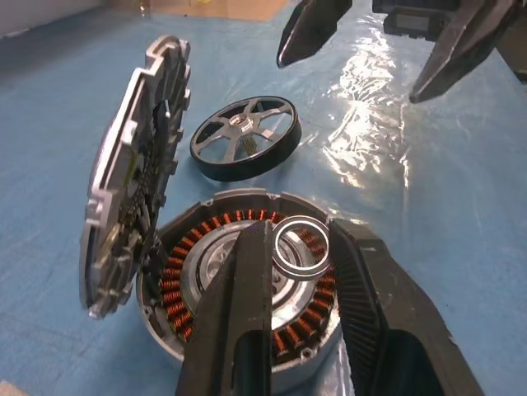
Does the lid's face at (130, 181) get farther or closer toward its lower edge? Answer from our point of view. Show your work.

Normal (right, down, forward): x=0.95, y=0.27, z=0.17
Result: farther

